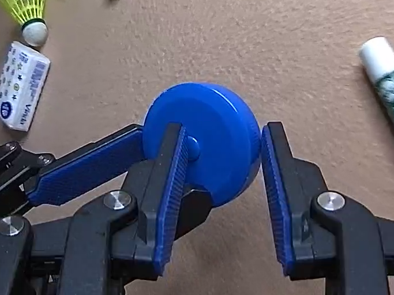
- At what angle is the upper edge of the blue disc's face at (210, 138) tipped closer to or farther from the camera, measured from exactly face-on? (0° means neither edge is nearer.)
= 3° closer to the camera
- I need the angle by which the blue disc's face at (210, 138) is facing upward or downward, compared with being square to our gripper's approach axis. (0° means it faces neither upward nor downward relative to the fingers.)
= 27° upward
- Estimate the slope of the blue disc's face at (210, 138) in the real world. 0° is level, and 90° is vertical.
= 9°
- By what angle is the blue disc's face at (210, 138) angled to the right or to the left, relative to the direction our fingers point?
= 30° to the left
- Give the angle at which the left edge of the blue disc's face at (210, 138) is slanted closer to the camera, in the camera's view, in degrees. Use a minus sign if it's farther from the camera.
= -29
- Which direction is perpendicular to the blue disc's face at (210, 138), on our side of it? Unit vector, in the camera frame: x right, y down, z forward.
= [-0.52, 0.07, -0.85]
